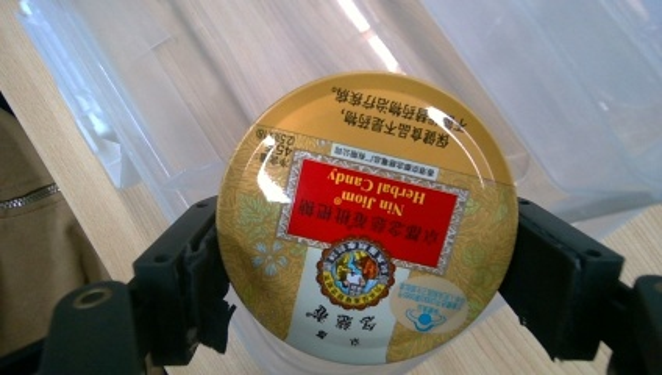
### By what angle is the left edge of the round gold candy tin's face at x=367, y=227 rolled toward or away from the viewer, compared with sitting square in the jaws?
2 degrees away from the viewer

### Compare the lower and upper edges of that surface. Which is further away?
The lower edge

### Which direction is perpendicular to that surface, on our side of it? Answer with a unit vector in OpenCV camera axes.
x=-0.02, y=0.13, z=-0.99

